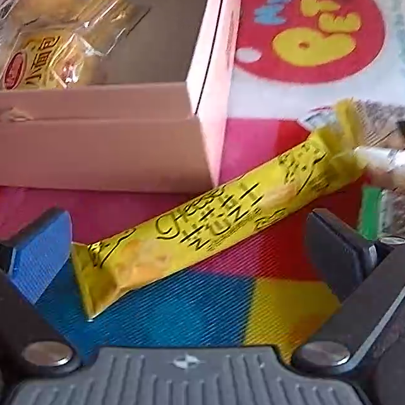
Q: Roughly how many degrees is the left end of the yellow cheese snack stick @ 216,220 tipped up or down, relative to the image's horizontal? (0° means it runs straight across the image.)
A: down by 27°
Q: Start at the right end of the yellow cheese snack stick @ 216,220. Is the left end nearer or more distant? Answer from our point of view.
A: nearer
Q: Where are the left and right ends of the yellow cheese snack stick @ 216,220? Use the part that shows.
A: 73,289 and 356,143
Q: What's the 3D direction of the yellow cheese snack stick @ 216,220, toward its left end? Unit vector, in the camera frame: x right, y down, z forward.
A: [-0.88, 0.44, -0.18]
